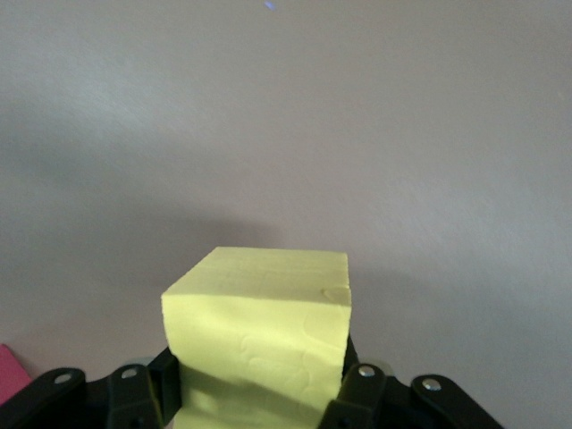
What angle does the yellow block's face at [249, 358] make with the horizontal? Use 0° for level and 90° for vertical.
12 deg
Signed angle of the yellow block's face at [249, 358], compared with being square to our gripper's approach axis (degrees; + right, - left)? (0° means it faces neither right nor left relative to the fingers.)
-9
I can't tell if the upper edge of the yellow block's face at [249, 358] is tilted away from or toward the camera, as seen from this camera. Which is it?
toward the camera
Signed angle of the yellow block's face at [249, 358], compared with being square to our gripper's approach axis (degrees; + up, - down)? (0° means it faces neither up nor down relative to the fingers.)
-8
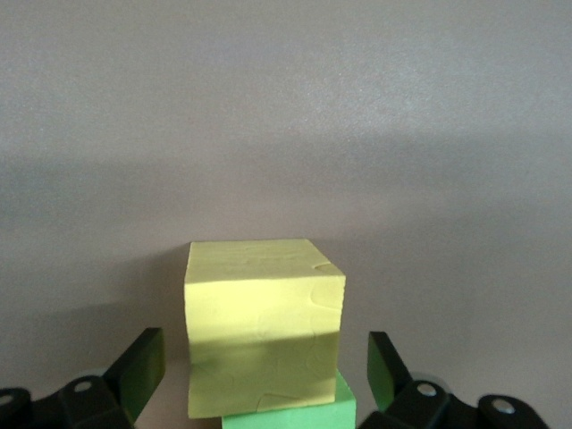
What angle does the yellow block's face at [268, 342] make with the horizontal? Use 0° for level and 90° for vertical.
1 deg
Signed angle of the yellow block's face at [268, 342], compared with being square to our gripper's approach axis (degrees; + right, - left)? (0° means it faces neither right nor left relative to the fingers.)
12
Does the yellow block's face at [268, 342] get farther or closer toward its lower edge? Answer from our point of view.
farther
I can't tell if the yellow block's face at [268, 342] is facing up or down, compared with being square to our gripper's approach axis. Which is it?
down
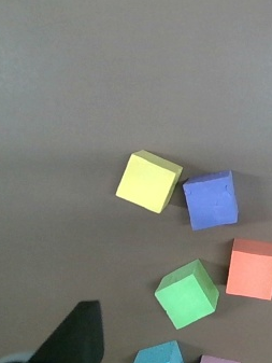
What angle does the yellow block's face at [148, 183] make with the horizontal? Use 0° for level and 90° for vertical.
1 deg
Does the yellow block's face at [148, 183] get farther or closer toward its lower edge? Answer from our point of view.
farther
